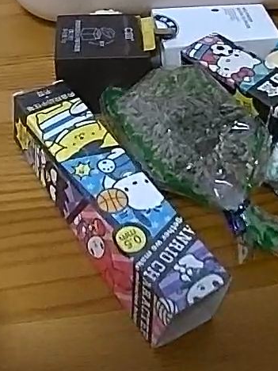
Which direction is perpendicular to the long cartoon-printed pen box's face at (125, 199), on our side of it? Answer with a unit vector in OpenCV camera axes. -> [0.04, -0.63, -0.77]
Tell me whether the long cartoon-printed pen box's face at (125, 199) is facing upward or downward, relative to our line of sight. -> up
